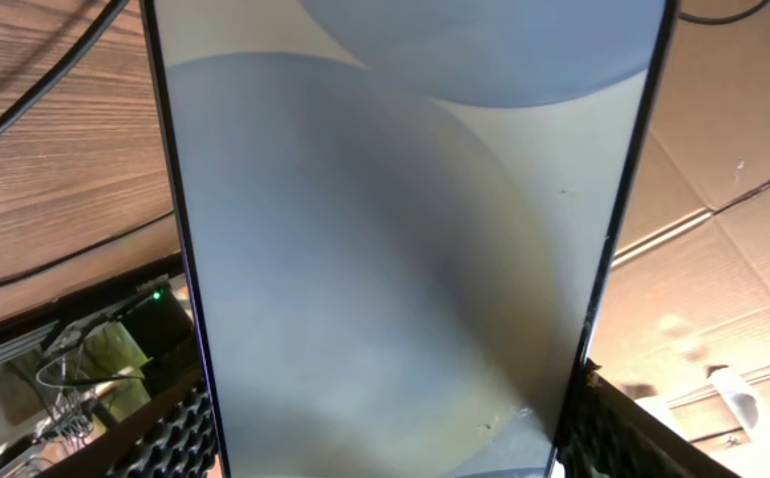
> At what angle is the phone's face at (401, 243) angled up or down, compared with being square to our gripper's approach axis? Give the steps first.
Normal (right, down, forward): (0.00, 0.39, -0.92)
Fingers: (-0.02, -0.44, 0.90)
Result: 3° up
